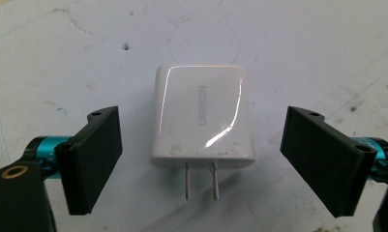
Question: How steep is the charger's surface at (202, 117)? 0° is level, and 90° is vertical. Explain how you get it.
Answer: Normal (right, down, forward): [0.04, -0.38, -0.93]
Up: [0.03, -0.40, -0.92]
Result: 2 degrees.

